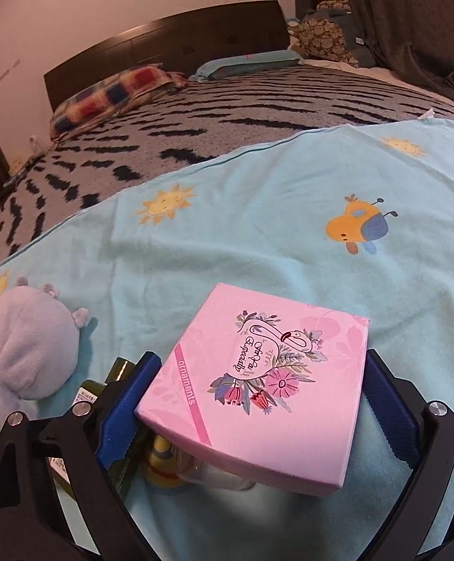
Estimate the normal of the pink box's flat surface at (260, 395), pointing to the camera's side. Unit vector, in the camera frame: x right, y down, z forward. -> x=-0.11, y=-0.73, z=-0.67
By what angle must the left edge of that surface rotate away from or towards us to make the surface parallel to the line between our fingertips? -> Turn it 2 degrees towards us
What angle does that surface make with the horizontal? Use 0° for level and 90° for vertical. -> 10 degrees
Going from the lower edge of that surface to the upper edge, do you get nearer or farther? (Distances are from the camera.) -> Farther
